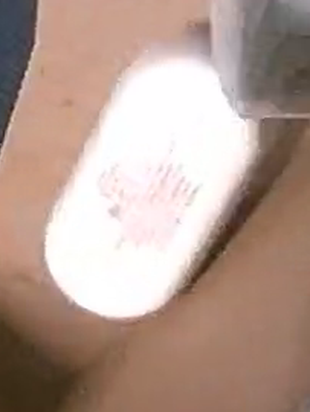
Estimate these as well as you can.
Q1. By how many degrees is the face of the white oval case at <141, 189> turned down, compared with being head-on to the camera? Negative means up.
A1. 20

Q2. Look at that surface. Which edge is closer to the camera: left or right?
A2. Right.

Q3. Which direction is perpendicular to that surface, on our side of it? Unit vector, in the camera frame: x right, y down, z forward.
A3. x=-0.26, y=0.35, z=-0.90

